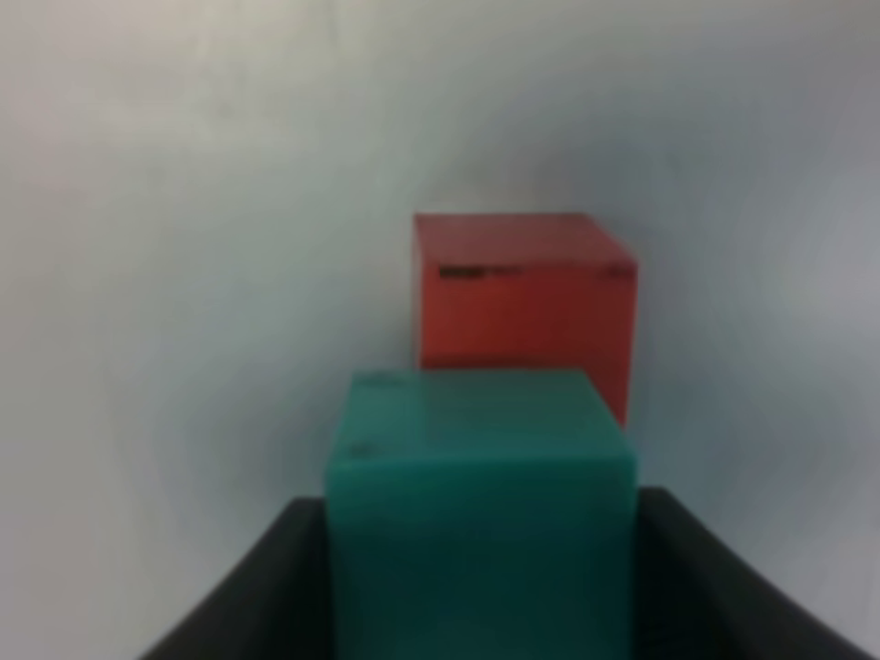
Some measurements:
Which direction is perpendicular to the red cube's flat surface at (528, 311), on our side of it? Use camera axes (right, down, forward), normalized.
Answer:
x=0.09, y=0.28, z=-0.96
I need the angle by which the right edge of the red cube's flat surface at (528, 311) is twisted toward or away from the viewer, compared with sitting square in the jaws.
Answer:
away by 3 deg
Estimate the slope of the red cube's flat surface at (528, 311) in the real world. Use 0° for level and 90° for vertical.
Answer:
3 deg
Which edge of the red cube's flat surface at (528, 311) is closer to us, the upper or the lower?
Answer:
upper
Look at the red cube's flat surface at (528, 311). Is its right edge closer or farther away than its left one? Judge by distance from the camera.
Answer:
farther away
